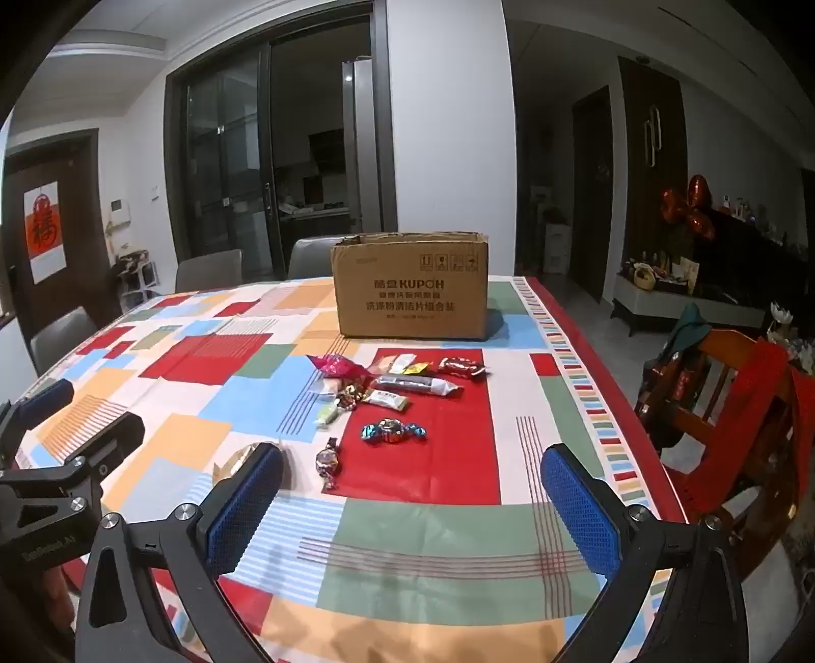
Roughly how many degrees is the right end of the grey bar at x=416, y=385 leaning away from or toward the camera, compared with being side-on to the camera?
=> toward by 13°
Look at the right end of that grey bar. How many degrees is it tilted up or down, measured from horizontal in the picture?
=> down by 6°
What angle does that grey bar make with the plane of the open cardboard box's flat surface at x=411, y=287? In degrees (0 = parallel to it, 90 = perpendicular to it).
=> 6°
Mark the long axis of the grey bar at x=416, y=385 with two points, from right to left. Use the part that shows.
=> x=461, y=389 and x=371, y=380
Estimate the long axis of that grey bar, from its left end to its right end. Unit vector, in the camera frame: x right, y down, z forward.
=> [0.96, 0.06, -0.26]
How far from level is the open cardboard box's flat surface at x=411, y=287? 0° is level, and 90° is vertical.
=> 90°
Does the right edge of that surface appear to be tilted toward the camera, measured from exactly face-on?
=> yes
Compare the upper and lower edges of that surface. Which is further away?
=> lower
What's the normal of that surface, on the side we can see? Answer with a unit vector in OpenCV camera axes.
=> [-0.16, 0.43, -0.89]
